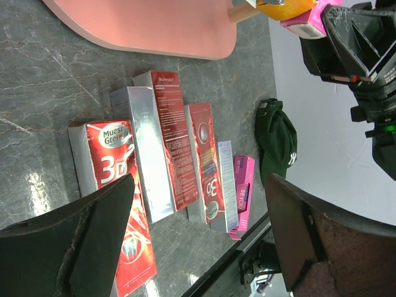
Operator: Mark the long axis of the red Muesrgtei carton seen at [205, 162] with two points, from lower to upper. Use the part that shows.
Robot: [211, 223] and [199, 103]
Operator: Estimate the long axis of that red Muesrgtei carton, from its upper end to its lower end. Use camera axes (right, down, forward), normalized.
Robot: (0.10, 0.99, 0.12)
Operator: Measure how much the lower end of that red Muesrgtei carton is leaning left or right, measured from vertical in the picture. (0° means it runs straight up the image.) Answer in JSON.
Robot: {"direction": "right", "degrees": 6}
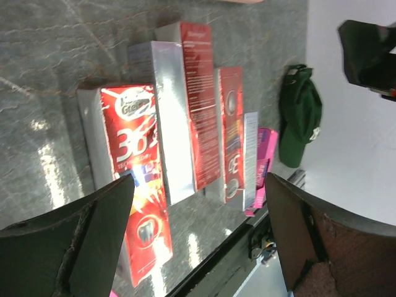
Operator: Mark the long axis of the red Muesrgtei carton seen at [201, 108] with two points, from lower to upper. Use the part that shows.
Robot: [208, 188] and [193, 19]
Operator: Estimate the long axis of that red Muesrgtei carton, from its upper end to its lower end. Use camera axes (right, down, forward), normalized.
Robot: (0.09, 0.96, 0.28)
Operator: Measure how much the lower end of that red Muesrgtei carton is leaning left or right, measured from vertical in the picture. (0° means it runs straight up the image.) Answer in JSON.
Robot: {"direction": "right", "degrees": 5}
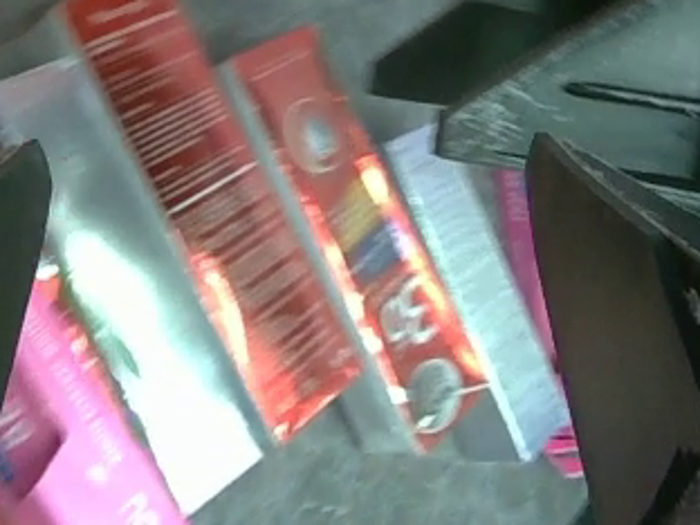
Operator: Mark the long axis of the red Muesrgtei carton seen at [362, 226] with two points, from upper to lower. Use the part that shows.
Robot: [270, 39] and [462, 430]
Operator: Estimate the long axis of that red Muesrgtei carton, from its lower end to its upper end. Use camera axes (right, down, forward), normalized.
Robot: (-0.43, -0.87, -0.24)
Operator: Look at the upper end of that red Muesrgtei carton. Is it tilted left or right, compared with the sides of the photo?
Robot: left
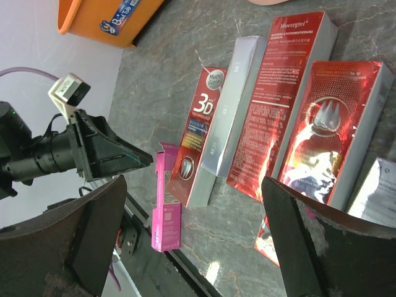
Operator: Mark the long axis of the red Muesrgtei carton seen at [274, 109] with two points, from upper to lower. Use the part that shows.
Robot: [311, 9] and [242, 193]
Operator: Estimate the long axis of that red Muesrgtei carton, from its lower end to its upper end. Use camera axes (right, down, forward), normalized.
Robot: (0.31, -0.94, -0.16)
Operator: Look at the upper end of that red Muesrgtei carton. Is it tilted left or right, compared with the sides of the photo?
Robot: right
